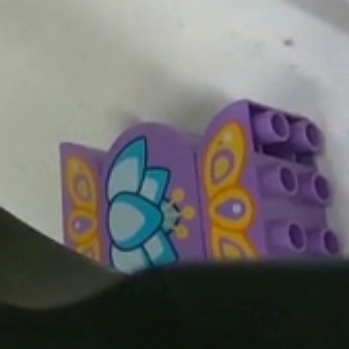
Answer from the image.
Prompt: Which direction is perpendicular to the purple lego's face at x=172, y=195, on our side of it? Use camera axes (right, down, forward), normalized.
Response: x=-0.63, y=-0.14, z=-0.76

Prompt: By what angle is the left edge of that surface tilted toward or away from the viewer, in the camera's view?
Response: Away from the viewer by 40 degrees.

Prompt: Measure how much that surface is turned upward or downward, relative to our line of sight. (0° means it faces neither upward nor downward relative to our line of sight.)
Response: Upward by 10 degrees.

